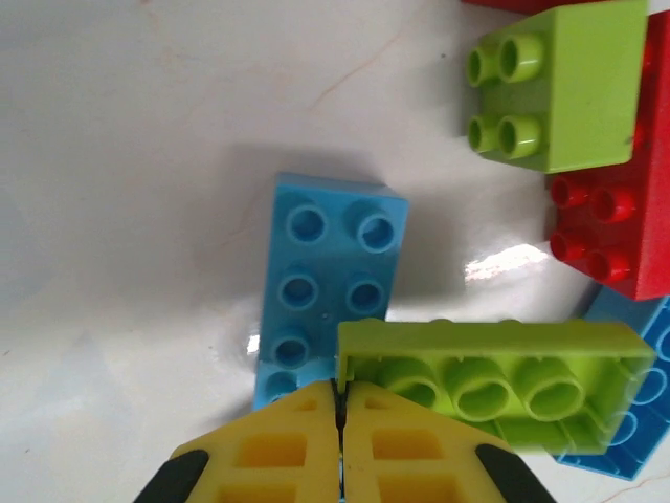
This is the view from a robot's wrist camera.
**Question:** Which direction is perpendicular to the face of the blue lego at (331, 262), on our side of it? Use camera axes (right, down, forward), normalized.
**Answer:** [0.12, 0.25, -0.96]

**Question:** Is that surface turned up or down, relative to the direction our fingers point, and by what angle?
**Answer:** Up by 11°.

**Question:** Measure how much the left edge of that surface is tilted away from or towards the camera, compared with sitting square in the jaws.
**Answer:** Towards by 8°.

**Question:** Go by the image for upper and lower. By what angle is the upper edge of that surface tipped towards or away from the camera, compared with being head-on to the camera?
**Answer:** Towards by 16°.

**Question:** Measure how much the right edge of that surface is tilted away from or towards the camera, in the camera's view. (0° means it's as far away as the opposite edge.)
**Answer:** Away by 7°.

